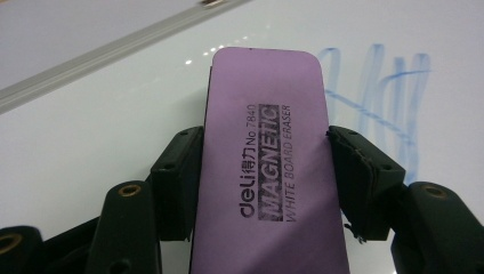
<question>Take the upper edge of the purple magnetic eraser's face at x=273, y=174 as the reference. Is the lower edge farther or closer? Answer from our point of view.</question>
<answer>closer</answer>
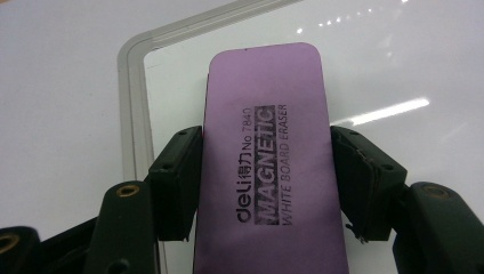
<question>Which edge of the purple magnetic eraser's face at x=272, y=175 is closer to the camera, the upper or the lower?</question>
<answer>lower</answer>
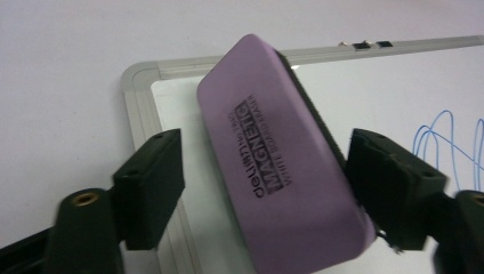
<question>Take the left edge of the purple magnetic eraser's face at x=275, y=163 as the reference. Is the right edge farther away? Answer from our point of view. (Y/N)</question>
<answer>N</answer>
